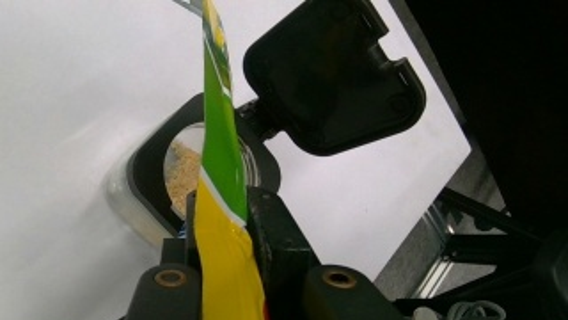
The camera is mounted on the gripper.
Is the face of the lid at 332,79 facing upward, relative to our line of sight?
No
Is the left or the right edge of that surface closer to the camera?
Right
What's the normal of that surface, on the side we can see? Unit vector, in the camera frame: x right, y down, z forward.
[-0.44, 0.60, -0.66]
